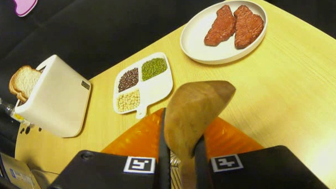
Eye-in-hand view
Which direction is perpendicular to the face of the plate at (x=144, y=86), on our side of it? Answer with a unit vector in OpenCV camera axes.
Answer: x=-0.52, y=-0.46, z=-0.72
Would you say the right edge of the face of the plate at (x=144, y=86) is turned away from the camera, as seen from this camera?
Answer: no
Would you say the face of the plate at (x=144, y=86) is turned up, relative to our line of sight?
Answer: yes
